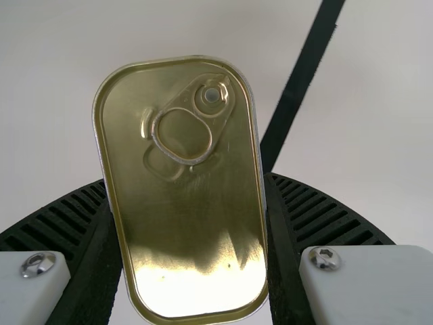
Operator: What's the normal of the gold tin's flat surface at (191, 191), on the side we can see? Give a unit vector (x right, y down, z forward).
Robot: (0.05, 0.05, -1.00)
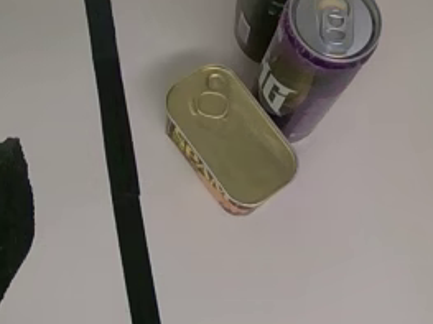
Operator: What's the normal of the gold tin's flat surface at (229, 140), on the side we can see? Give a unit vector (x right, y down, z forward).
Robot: (0.07, -0.26, -0.96)
